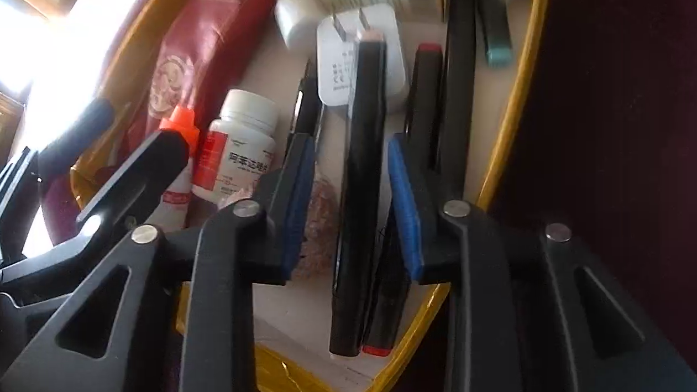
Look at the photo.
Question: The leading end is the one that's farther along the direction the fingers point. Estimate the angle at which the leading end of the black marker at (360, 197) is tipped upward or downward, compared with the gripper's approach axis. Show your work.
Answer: Ends: upper (374, 34); lower (343, 356)
Axis, lower to upper (right, down, forward): (0.09, -0.99, -0.09)
Fingers: (0.00, -0.61, 0.79)
Result: 57 deg upward.

